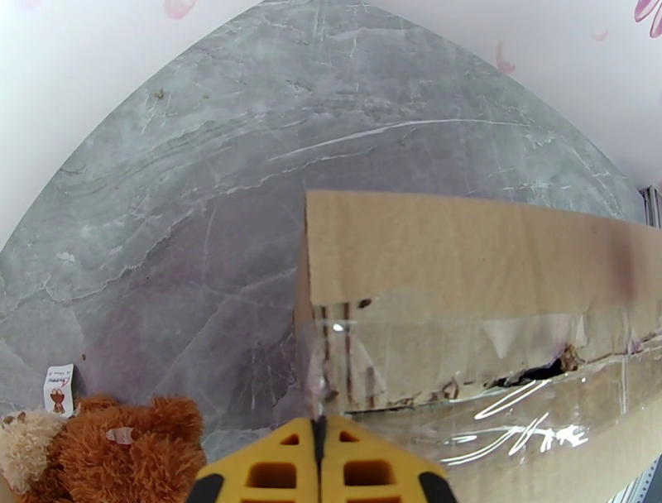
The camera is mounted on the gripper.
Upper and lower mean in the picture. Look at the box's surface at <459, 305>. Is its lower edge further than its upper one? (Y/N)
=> N
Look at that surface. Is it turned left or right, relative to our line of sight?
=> Right.
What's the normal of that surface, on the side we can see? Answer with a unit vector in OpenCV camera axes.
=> [0.13, -0.35, -0.93]
